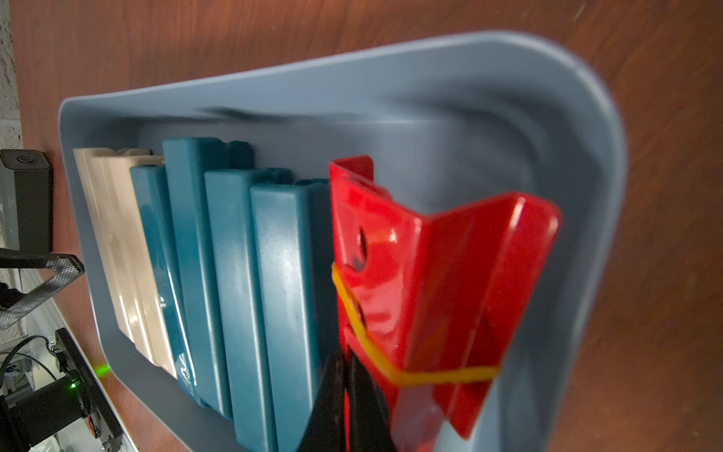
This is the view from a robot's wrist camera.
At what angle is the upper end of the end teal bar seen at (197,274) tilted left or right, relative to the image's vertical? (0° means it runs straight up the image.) 7 degrees left
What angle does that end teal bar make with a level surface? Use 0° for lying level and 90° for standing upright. 0 degrees
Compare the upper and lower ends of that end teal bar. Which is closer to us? upper
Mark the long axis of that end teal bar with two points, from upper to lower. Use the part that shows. (180,135) and (215,425)
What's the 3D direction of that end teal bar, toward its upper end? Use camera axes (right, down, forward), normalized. (0.03, -0.97, -0.23)
